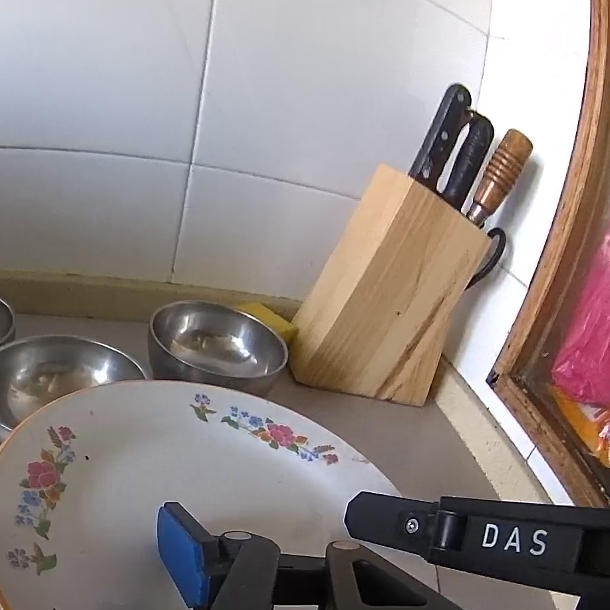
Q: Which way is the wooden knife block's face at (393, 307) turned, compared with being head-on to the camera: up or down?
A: Down.
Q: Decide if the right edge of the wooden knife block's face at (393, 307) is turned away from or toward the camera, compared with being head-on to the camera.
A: Away from the camera.
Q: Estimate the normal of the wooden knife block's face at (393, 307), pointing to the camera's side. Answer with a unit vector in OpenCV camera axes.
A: x=0.25, y=0.45, z=-0.86
